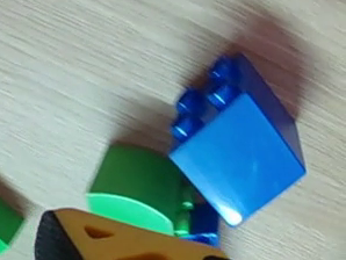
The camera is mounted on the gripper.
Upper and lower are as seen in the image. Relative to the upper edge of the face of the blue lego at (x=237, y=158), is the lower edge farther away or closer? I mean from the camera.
Farther away.

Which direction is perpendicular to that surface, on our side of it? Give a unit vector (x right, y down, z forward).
x=-0.07, y=0.48, z=-0.87

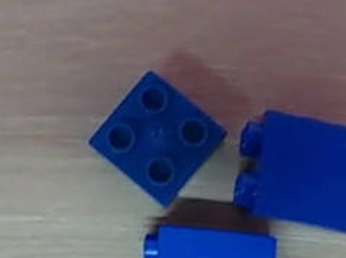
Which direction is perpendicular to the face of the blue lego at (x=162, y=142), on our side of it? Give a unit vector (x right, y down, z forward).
x=-0.08, y=-0.17, z=-0.98

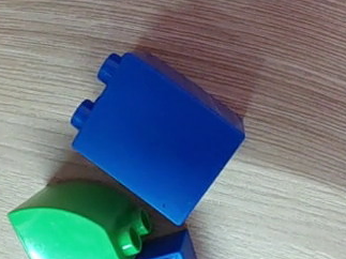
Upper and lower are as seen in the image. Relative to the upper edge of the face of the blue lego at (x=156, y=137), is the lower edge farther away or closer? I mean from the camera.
Farther away.

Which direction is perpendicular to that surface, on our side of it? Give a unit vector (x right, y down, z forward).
x=-0.13, y=0.15, z=-0.98

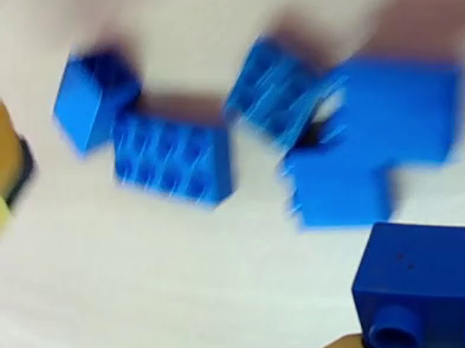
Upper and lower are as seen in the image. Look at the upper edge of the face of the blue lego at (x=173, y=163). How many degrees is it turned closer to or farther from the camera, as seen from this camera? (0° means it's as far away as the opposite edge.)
Closer by 18°.

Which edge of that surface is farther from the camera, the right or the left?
Left.

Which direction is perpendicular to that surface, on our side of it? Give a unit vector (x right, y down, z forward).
x=-0.52, y=0.26, z=-0.82

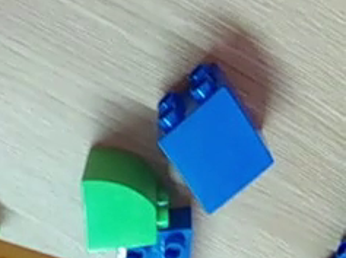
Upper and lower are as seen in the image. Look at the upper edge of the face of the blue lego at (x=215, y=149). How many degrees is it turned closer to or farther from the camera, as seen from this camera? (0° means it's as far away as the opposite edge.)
Closer by 23°.

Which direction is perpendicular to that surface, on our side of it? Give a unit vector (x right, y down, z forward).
x=0.05, y=0.35, z=-0.93

